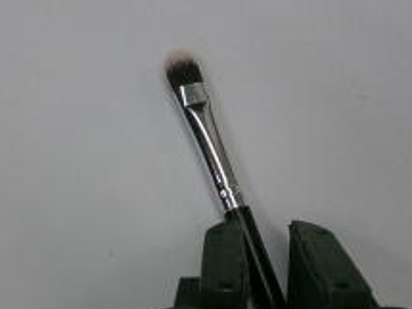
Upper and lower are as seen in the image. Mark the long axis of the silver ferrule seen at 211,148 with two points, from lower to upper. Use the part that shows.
235,208 and 187,84

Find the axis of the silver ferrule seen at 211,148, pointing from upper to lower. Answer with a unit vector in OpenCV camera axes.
(0.33, 0.86, -0.39)

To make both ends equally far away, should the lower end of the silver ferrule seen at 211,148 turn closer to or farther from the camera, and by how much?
Turn it 24° farther from the camera.

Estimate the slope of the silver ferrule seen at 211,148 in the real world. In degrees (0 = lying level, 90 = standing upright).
2°.

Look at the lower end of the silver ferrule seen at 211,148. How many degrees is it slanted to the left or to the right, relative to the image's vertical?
21° right.

